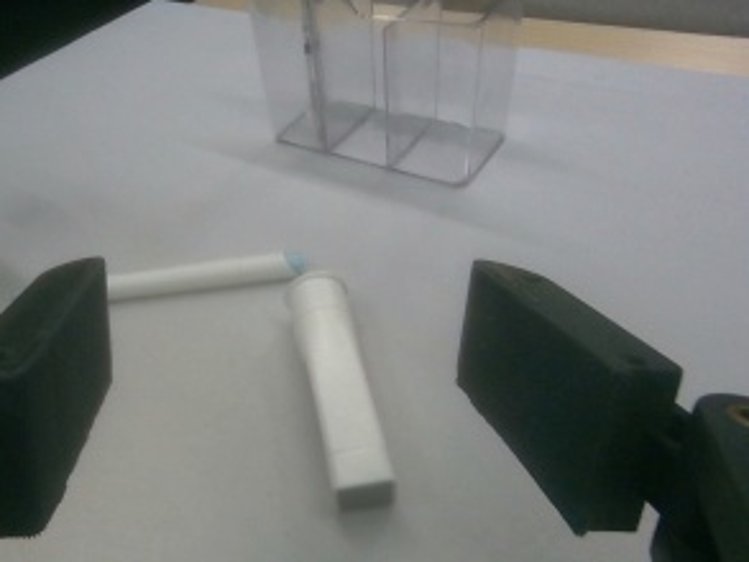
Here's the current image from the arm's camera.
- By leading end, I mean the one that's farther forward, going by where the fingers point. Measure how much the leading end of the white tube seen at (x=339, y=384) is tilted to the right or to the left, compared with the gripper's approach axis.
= left by 4 degrees
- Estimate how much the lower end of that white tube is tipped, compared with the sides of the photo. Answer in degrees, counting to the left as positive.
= -13
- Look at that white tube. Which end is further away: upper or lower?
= upper
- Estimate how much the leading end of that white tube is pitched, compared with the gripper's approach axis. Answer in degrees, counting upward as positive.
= 25
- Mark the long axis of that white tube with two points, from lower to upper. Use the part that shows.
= (x=367, y=507) and (x=312, y=272)
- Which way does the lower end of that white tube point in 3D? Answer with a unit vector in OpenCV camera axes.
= (0.24, 0.71, -0.66)
